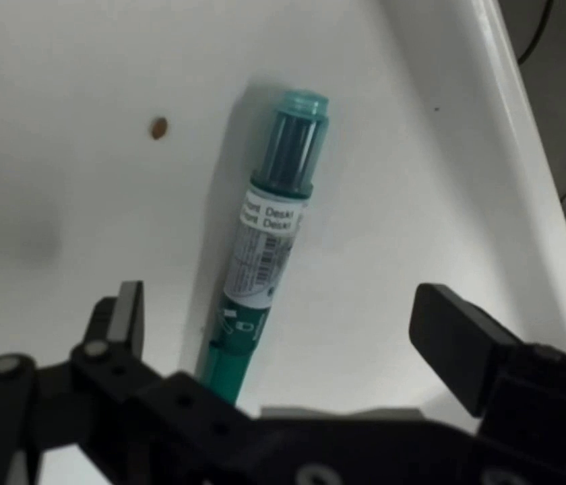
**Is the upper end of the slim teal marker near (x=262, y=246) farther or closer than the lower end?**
Closer.

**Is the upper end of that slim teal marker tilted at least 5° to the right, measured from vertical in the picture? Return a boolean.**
True

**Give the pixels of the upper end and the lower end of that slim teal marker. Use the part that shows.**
(x=310, y=91) and (x=216, y=397)

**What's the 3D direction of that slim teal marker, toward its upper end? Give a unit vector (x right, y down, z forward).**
(0.29, -0.90, -0.32)

